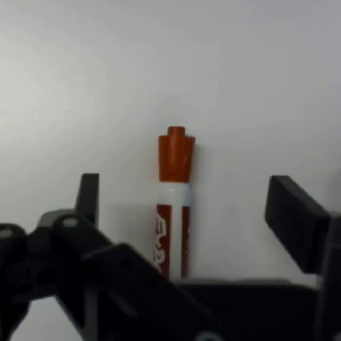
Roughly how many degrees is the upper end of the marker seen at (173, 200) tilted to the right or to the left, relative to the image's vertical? 3° right
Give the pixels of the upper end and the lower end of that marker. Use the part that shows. (177, 126) and (168, 278)
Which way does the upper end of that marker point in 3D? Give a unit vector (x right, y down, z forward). [0.07, -0.99, 0.13]
